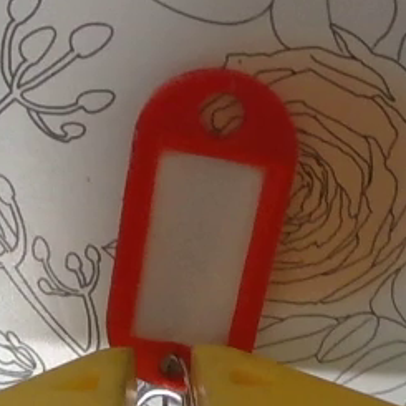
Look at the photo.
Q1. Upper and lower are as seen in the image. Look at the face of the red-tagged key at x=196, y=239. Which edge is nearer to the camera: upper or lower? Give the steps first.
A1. Normal (right, down, forward): x=-0.06, y=0.45, z=-0.89
Result: upper

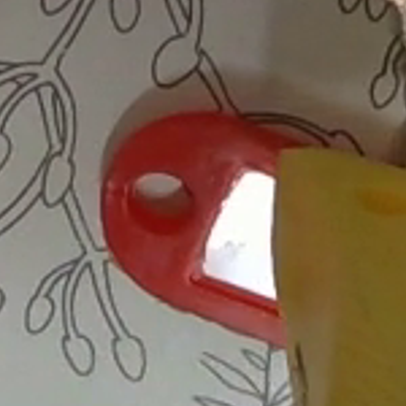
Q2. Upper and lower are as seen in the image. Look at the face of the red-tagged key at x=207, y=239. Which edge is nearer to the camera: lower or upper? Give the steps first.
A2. Normal (right, down, forward): x=-0.05, y=0.51, z=-0.86
Result: upper

